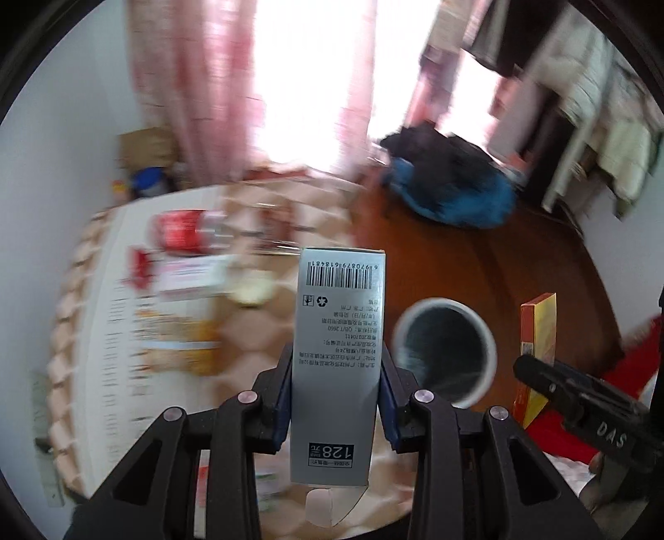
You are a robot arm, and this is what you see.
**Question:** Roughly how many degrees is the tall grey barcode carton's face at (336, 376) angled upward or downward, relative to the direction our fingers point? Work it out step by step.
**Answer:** Normal (right, down, forward): x=-0.03, y=-0.16, z=-0.99
Fingers: x=0.00, y=-0.22, z=0.98
Result: 22 degrees upward

